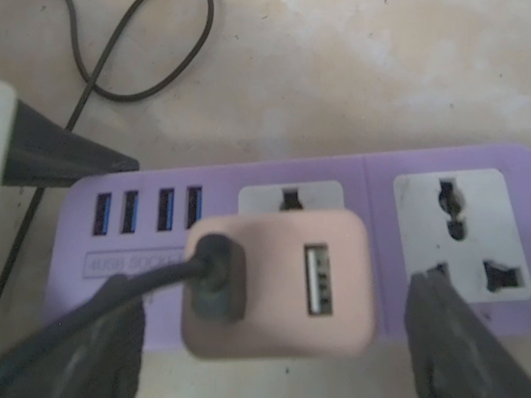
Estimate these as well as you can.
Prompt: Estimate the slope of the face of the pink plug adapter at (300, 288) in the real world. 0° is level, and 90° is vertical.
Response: 5 deg

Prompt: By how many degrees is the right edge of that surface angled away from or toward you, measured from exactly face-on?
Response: 2 deg toward

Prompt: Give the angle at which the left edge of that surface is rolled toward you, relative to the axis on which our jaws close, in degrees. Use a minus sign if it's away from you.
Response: -5

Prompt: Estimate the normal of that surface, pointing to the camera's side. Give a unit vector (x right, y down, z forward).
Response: (-0.11, -0.09, -0.99)

